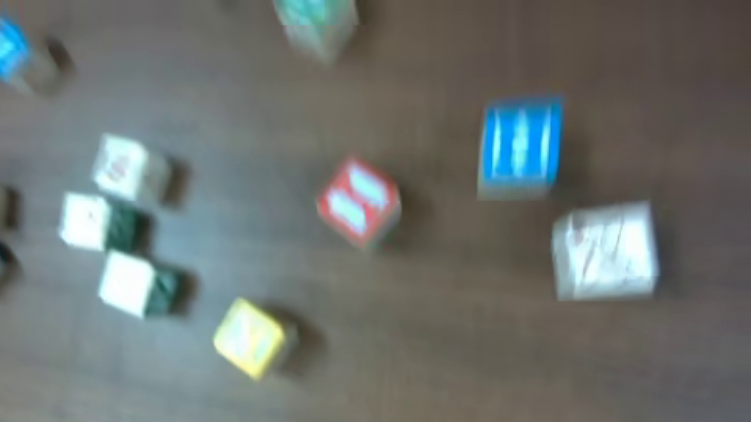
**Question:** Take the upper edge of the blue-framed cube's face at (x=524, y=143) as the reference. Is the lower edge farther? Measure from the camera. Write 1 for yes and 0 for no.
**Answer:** 0

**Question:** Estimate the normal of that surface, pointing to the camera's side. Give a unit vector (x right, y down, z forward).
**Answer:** (-0.11, -0.16, -0.98)

